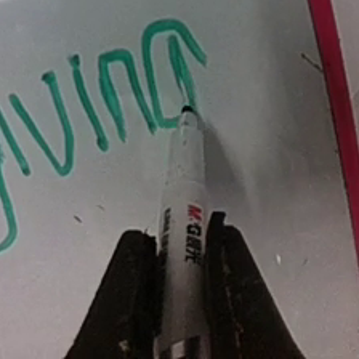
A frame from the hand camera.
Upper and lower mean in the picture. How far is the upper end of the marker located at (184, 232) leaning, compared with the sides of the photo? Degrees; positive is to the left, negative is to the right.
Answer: -2
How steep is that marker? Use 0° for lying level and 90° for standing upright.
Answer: 41°
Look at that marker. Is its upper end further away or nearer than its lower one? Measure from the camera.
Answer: Further away
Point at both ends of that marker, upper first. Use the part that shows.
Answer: (189, 106) and (179, 358)
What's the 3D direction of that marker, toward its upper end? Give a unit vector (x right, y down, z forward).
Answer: [0.03, -0.46, 0.89]
